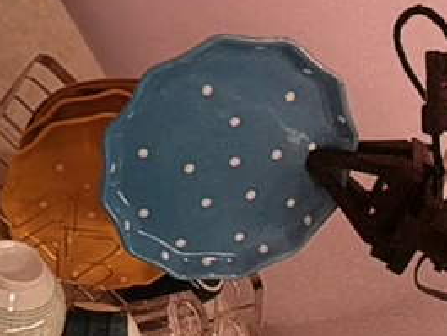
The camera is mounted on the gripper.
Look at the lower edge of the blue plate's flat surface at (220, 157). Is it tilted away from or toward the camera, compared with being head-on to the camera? away
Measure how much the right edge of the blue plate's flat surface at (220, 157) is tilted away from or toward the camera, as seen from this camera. 7 degrees away
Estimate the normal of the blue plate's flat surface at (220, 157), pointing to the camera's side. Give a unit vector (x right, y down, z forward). x=0.12, y=0.36, z=-0.93
